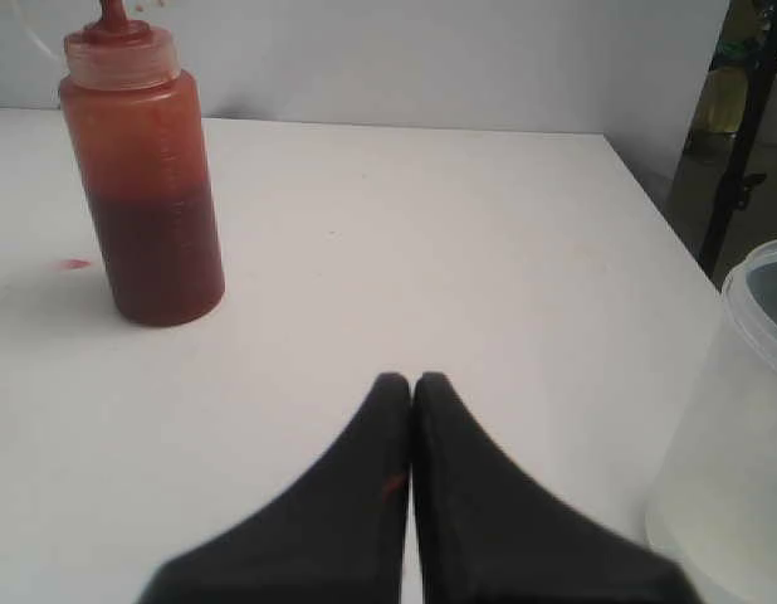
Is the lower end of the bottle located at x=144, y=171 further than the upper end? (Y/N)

Y

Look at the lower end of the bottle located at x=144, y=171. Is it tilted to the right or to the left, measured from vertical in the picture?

right

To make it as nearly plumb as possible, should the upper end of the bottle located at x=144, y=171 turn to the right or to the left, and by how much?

turn it left by 1 degree

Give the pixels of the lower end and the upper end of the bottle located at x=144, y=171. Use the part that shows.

x=172, y=324 and x=114, y=0

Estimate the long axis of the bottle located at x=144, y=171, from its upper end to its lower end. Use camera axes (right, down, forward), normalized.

x=-0.05, y=0.81, z=0.59

